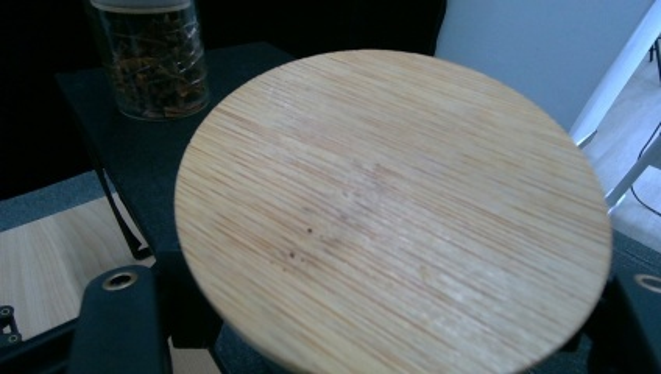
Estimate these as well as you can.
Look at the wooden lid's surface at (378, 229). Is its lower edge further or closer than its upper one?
closer
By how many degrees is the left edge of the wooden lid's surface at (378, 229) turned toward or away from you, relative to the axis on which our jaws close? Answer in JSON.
{"direction": "none", "degrees": 0}
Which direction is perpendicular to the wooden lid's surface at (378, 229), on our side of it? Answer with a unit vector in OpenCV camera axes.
(0.00, -0.61, -0.79)
